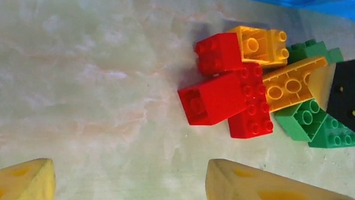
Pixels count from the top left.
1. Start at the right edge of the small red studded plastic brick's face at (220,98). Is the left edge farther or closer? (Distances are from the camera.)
Closer
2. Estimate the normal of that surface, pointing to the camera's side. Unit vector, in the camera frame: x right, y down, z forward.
[0.49, -0.08, -0.87]
